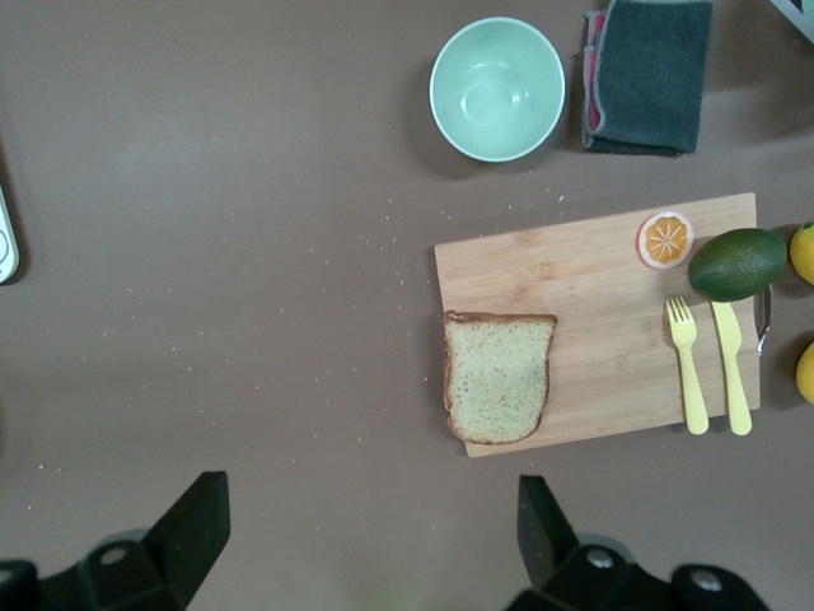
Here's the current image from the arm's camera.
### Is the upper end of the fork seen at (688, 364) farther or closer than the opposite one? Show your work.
Ends: upper (678, 297); lower (698, 434)
Axis, lower to upper (right, down, forward): [-0.28, -0.93, -0.25]
Result: Closer.

